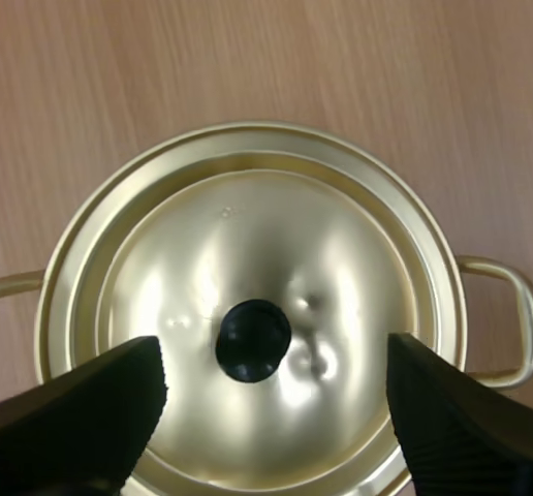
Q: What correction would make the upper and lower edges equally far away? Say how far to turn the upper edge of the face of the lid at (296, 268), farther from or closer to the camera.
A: turn it 1° closer to the camera
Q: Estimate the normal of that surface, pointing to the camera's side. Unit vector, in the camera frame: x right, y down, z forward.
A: [-0.04, -0.06, -1.00]
